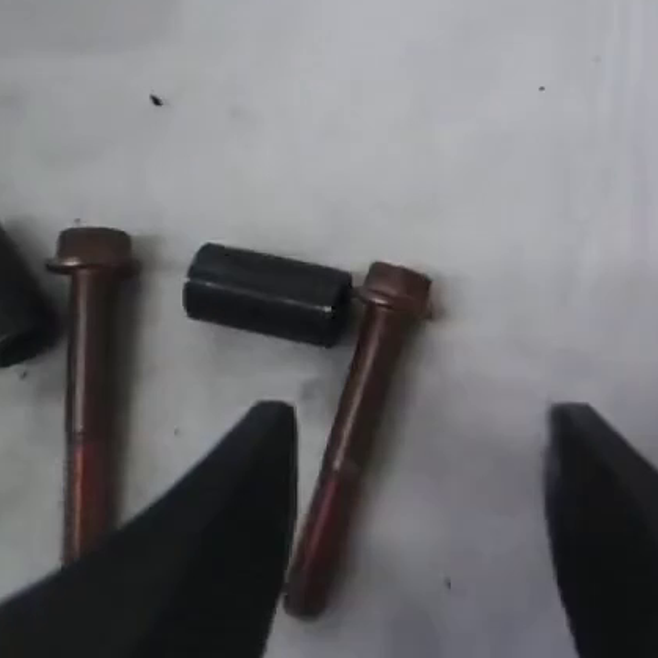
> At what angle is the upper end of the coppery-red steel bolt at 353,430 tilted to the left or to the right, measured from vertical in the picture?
16 deg right
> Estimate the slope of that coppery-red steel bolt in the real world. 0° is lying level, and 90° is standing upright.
5 deg
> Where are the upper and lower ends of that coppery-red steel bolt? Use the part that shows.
401,266 and 299,616
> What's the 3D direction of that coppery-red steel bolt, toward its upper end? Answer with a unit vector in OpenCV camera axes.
(0.28, -0.96, 0.02)
